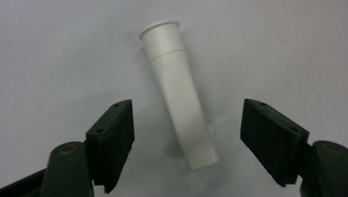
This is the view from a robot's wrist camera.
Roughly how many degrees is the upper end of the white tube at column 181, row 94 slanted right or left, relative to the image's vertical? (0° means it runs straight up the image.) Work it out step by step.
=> Ends: upper column 157, row 22; lower column 204, row 166
Result: 18° left
